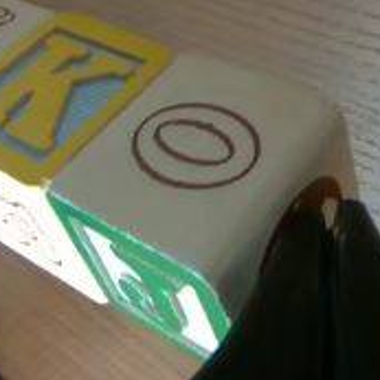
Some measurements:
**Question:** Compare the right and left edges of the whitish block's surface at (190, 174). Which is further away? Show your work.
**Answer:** Normal (right, down, forward): x=-0.25, y=-0.58, z=-0.77
Result: left

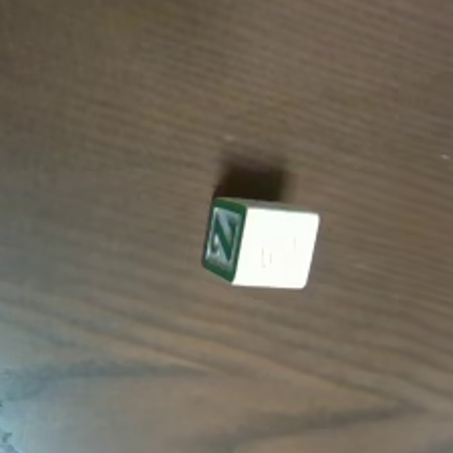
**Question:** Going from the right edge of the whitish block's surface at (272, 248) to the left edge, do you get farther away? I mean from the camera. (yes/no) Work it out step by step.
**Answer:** Normal (right, down, forward): x=0.43, y=0.25, z=-0.87
Result: no

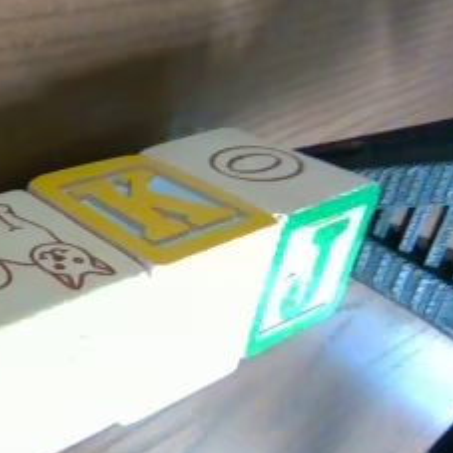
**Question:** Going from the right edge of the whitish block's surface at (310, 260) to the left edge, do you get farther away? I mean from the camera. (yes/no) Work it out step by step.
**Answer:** Normal (right, down, forward): x=0.80, y=0.38, z=-0.47
Result: no

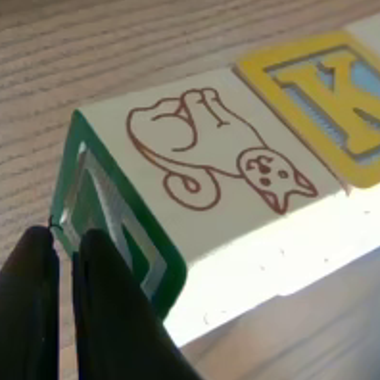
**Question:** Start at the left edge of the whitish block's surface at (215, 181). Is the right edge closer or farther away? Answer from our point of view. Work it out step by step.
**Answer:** Normal (right, down, forward): x=0.30, y=-0.57, z=-0.77
Result: farther away

